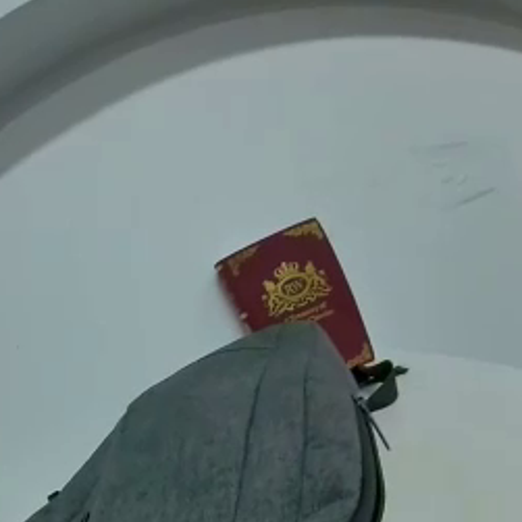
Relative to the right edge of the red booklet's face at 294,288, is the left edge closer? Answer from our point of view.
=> yes
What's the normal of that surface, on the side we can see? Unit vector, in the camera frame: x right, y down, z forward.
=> (0.09, -0.19, -0.98)
